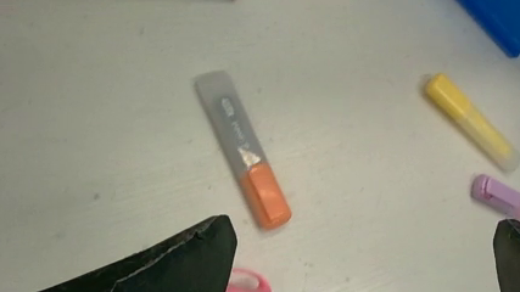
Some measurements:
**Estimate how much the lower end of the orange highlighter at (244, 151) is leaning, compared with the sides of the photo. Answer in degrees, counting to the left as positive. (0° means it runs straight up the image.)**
-25

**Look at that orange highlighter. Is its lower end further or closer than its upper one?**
Closer

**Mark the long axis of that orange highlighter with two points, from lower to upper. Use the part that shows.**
(278, 226) and (208, 73)

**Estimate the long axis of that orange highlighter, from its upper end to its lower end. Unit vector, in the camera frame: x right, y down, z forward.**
(0.40, 0.90, -0.19)

